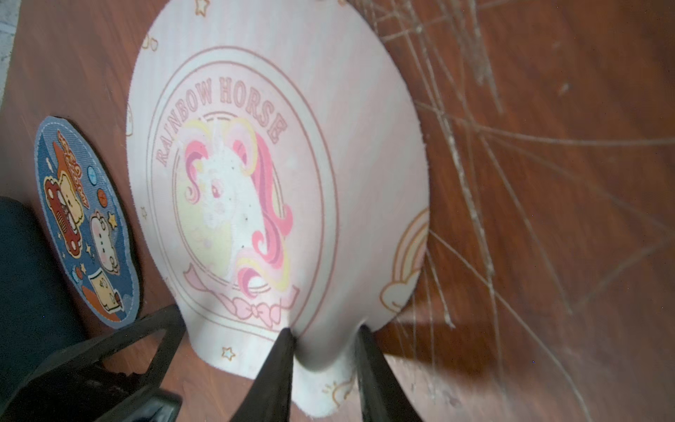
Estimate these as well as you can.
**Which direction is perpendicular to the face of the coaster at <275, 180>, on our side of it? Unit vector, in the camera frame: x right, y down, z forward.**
x=-0.43, y=0.22, z=-0.87

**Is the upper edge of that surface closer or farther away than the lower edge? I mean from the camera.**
Closer.

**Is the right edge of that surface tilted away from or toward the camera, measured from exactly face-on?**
Toward.

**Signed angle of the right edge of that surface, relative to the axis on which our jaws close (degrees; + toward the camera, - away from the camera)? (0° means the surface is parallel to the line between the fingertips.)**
28

